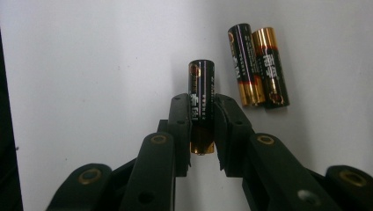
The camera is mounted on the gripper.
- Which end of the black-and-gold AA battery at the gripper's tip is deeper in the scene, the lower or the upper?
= lower
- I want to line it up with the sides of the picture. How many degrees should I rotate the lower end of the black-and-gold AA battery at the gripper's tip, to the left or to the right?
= turn it left by 2 deg
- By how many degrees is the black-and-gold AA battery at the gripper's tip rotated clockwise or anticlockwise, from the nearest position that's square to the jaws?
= anticlockwise by 3 deg
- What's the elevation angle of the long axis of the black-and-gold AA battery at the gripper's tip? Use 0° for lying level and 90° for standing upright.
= 12 deg
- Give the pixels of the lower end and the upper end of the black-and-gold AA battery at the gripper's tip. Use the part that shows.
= [204, 154] and [200, 60]
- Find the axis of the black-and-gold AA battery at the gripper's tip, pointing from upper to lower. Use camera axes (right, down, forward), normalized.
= x=0.05, y=0.99, z=0.13
